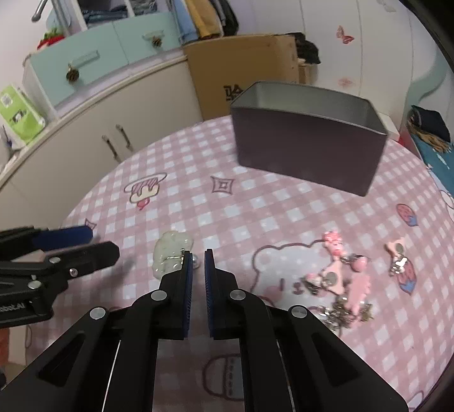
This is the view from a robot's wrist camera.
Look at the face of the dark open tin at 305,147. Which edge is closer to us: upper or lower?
Upper

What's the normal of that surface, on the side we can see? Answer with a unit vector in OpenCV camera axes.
[-0.43, 0.73, -0.54]

